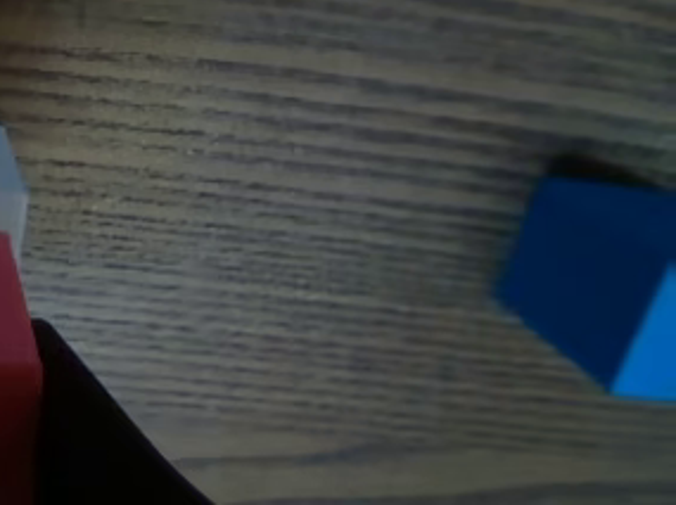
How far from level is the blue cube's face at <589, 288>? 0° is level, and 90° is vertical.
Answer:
90 deg
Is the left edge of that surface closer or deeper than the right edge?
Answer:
deeper
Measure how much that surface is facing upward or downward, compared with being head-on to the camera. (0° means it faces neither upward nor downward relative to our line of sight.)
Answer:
up by 4 deg
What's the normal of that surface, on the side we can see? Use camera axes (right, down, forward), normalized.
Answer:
(-0.83, -0.07, -0.55)
